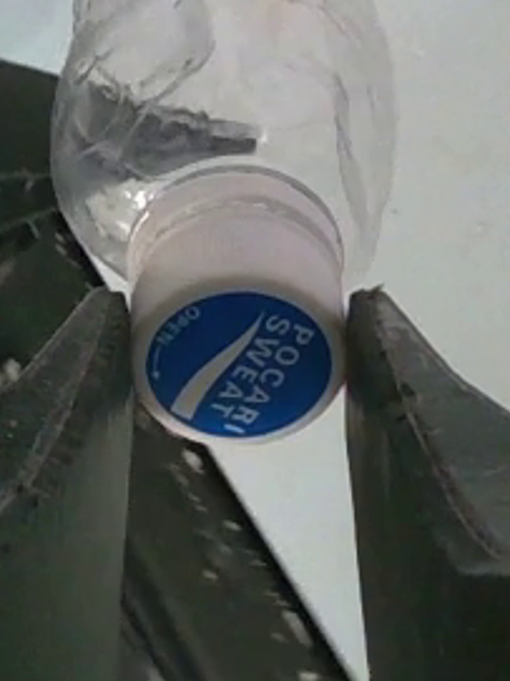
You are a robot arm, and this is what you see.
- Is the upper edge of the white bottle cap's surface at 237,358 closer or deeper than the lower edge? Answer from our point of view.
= Closer.
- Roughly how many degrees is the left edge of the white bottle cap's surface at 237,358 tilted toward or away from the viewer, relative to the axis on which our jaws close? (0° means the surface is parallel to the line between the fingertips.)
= 4° toward the viewer.
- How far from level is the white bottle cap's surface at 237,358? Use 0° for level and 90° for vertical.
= 47°.
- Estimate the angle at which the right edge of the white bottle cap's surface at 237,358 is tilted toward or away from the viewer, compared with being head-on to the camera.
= 4° away from the viewer.
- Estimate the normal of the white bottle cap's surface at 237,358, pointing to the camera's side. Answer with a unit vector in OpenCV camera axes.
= (0.07, 0.50, -0.86)
